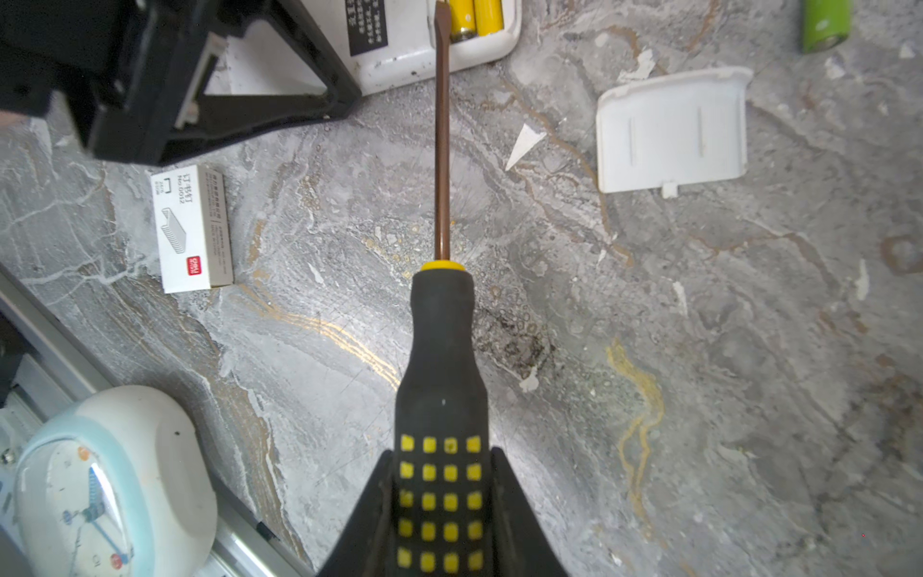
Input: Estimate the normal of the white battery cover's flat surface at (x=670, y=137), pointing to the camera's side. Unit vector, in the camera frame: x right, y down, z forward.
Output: (-0.17, 0.07, -0.98)
